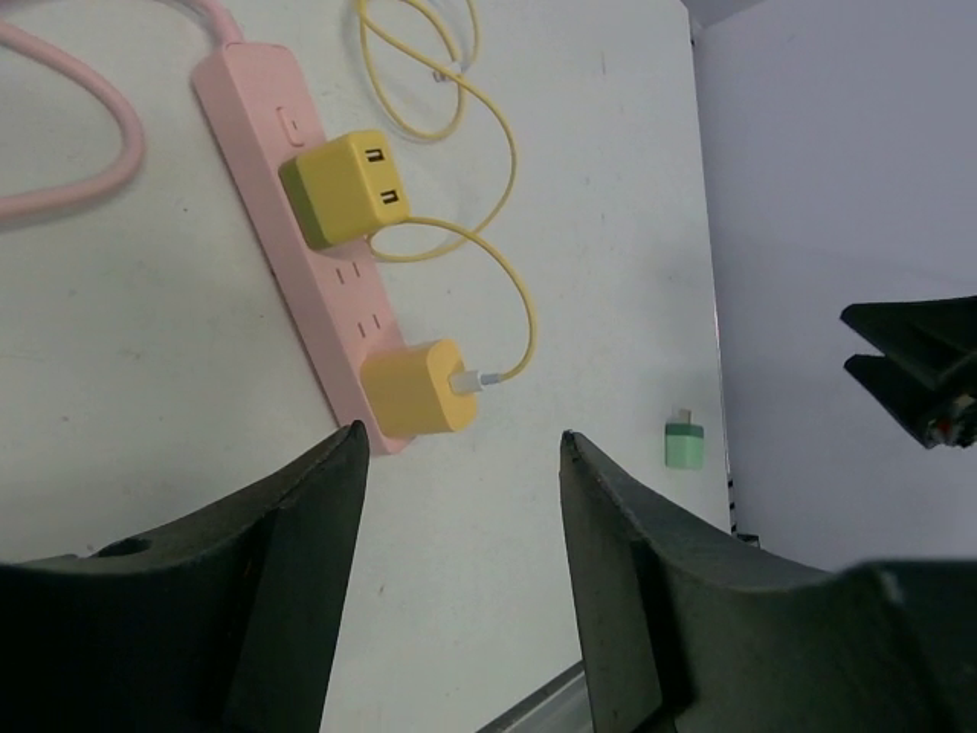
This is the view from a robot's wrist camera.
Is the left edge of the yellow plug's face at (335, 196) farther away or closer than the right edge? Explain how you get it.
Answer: Normal (right, down, forward): [-0.41, 0.39, -0.82]
Result: farther away
